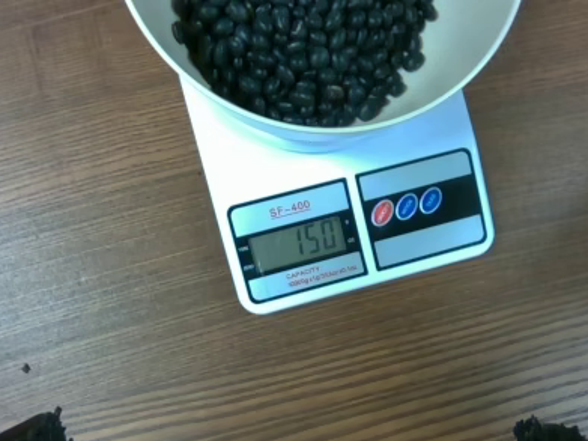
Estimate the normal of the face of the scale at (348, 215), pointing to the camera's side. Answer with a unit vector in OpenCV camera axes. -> [0.08, -0.01, -1.00]
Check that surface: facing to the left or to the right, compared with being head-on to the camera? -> Right
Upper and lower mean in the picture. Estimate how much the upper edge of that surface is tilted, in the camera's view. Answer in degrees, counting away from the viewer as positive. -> 1
